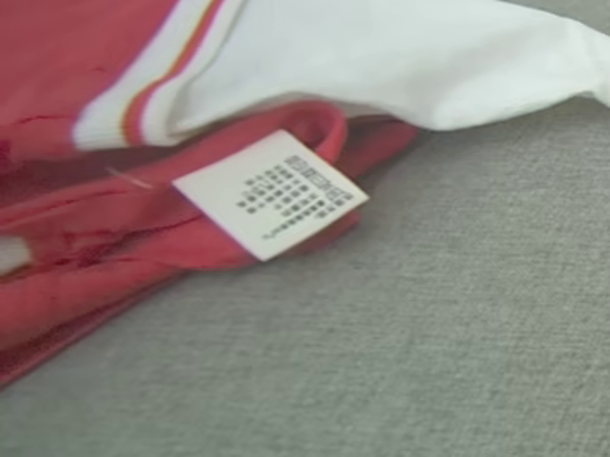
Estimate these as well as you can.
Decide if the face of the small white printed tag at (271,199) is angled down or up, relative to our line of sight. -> up
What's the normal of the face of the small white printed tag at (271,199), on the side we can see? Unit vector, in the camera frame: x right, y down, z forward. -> x=-0.31, y=-0.57, z=-0.76
